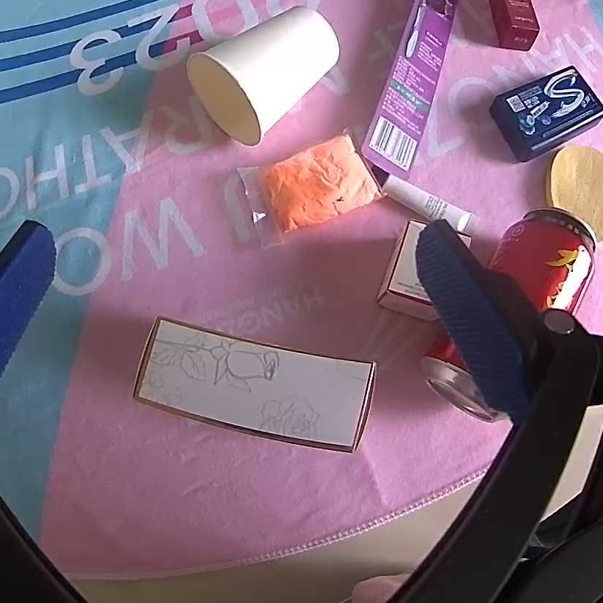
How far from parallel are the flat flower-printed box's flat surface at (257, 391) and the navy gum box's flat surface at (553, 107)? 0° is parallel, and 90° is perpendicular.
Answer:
1°.
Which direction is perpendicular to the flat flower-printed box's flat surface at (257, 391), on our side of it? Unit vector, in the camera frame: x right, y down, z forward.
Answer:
[0.00, -0.15, -0.99]
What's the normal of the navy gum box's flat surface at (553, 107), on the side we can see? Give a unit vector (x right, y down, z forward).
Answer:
[-0.01, -0.17, -0.99]
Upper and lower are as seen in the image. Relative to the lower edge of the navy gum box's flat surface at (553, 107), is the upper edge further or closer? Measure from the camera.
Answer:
Further.
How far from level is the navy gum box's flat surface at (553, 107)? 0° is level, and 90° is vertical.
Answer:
1°.
